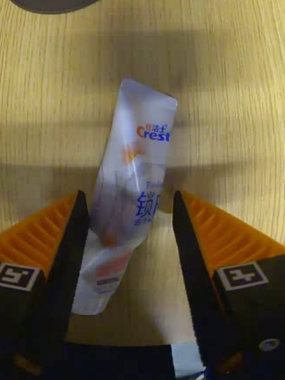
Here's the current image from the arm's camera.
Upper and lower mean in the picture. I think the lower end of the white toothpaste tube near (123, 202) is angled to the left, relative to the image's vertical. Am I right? yep
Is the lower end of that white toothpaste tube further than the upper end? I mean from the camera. yep
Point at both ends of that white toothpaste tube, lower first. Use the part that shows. (86, 315) and (155, 84)
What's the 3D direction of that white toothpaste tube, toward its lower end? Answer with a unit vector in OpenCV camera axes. [-0.24, 0.94, 0.24]
